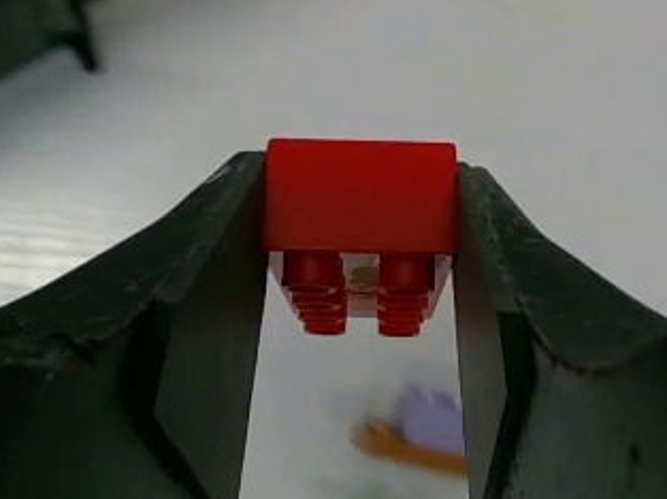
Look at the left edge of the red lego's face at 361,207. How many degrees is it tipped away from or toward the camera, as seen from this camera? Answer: 1 deg away from the camera
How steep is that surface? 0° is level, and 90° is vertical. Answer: 18 deg
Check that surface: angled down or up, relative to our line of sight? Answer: up
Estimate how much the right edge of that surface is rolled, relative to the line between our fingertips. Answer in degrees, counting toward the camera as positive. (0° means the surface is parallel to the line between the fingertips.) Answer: -2
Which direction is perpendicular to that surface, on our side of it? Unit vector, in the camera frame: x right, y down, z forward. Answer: [-0.04, -0.25, -0.97]
